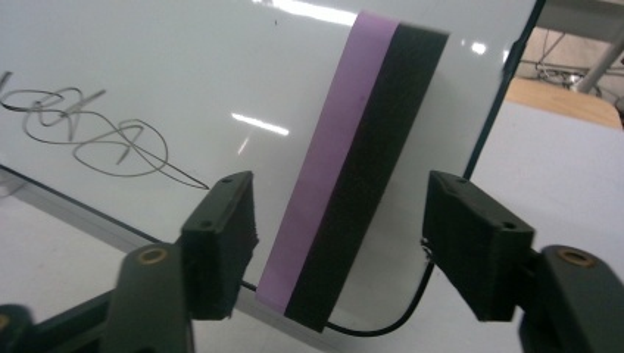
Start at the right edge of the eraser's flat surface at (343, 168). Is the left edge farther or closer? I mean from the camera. Farther.
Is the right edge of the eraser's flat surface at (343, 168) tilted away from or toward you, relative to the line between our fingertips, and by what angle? 15° toward.
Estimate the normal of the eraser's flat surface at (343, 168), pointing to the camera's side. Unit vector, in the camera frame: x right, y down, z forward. [-0.25, 0.13, -0.96]
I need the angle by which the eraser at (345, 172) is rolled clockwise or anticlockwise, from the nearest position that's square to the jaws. 22° clockwise.
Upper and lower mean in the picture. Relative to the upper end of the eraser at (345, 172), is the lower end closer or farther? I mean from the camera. Farther.
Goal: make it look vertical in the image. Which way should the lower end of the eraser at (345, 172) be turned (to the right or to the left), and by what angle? Turn it 24° right.
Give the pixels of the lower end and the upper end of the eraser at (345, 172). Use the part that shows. (282, 314) and (411, 21)
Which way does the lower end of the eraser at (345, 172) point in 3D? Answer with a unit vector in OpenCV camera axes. [-0.38, 0.90, 0.22]
